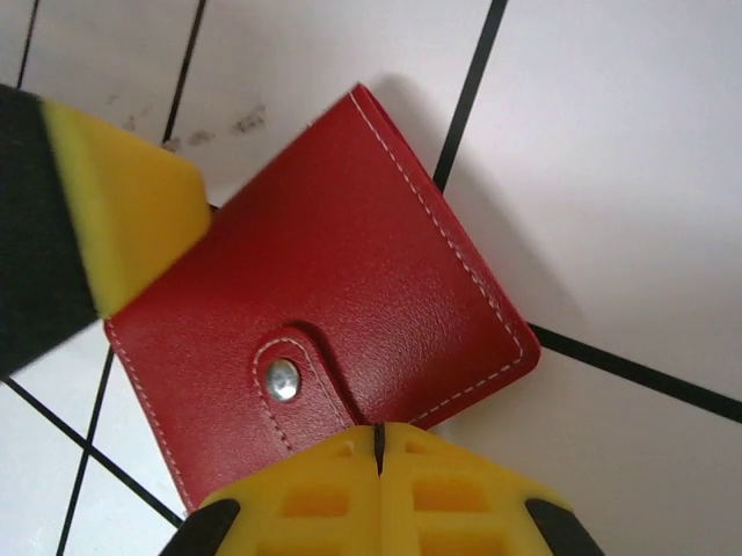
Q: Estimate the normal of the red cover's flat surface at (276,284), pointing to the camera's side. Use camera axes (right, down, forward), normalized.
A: x=-0.43, y=-0.02, z=-0.90
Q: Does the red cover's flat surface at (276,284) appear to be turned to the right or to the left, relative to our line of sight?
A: left
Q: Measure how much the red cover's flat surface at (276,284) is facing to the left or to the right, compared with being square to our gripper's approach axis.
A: left by 28°
